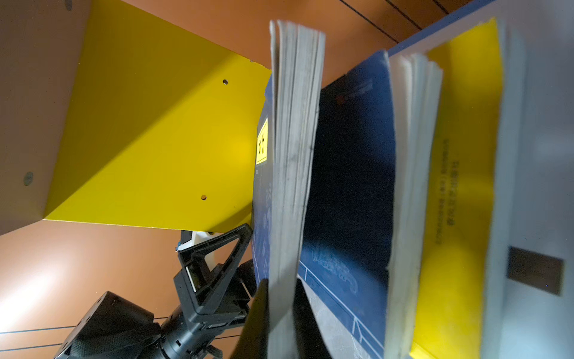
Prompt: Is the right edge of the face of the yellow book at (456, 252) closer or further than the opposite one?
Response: Closer.

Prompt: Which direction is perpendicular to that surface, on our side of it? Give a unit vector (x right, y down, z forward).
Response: [-0.88, -0.09, -0.47]

